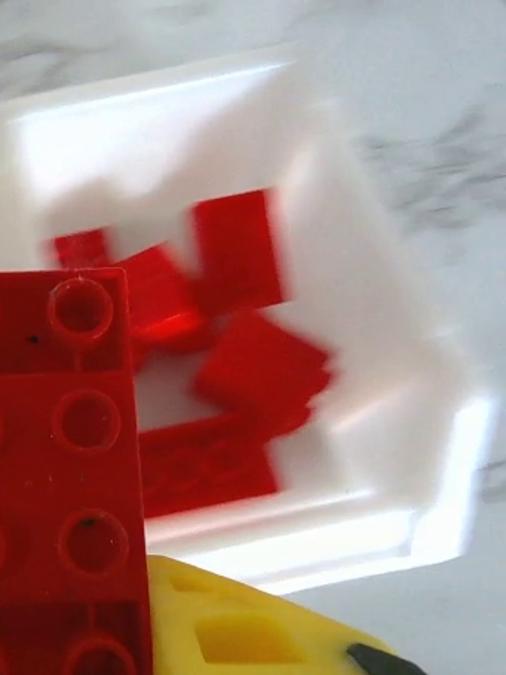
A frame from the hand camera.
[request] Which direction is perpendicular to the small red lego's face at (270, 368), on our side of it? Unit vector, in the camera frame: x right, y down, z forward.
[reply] [0.21, -0.36, -0.91]
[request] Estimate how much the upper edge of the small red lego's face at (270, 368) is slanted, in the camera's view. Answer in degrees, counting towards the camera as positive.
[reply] -19
